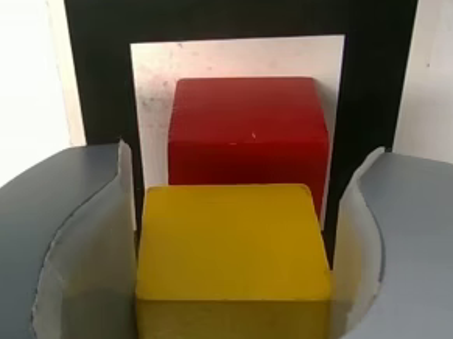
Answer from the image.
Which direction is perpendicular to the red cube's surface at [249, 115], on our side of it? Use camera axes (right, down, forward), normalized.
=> (0.00, -0.85, -0.53)
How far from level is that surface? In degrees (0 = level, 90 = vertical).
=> 90 degrees
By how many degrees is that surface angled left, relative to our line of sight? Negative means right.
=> -2
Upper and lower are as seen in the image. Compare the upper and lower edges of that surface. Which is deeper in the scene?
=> the upper edge
